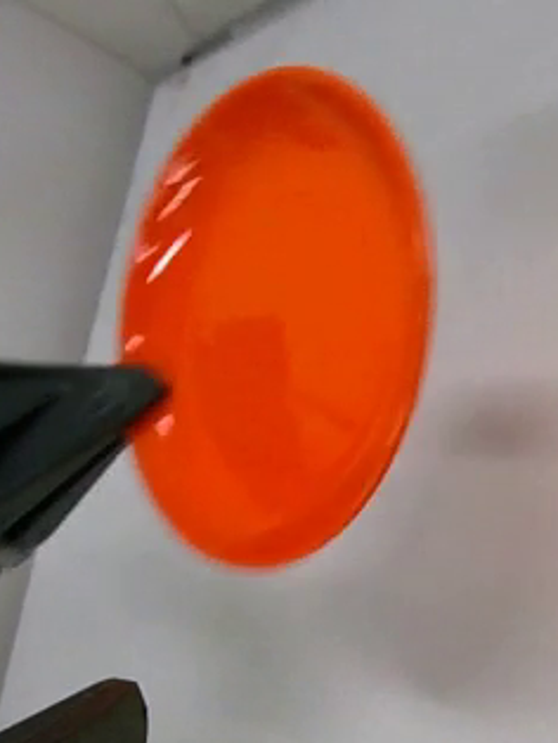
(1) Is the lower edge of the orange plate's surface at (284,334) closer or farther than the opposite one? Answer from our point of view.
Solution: Closer
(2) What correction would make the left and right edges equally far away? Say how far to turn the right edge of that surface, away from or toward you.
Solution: Turn it away from me by 53°
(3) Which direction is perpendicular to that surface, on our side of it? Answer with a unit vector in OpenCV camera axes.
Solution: x=-0.79, y=-0.13, z=-0.60
